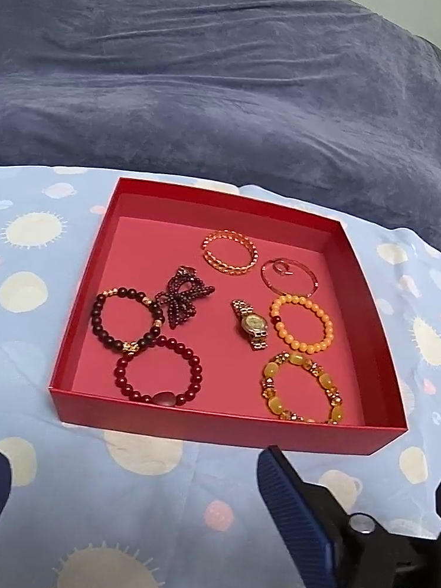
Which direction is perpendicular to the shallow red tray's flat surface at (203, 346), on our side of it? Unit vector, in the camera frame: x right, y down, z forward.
[0.23, -0.68, -0.70]
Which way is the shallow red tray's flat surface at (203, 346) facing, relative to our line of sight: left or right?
Right
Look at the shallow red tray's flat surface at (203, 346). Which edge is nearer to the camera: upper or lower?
Lower
